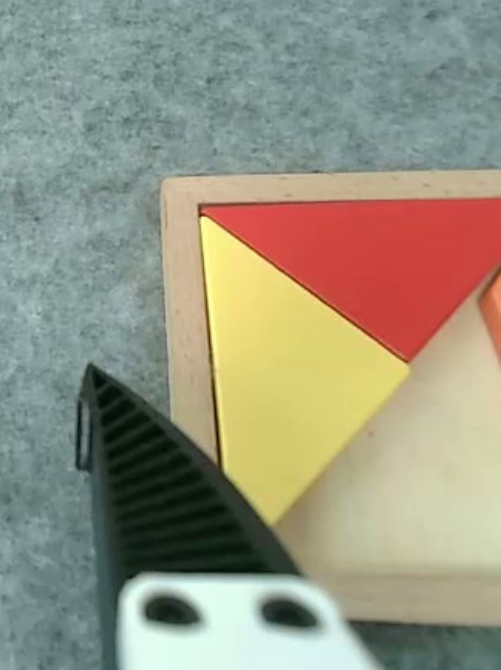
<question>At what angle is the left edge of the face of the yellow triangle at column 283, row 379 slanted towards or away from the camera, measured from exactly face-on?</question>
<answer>12 deg towards the camera</answer>
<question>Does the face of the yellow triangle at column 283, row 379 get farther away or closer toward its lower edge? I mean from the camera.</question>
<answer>closer</answer>
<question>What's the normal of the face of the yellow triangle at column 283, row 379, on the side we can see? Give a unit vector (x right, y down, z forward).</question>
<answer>[0.16, -0.37, -0.91]</answer>
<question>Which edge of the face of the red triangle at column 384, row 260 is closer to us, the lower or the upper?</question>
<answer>the lower edge</answer>
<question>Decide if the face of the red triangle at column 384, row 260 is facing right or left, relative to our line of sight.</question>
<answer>right</answer>
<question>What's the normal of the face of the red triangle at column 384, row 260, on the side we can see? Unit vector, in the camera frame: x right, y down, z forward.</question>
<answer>[0.19, -0.38, -0.90]</answer>
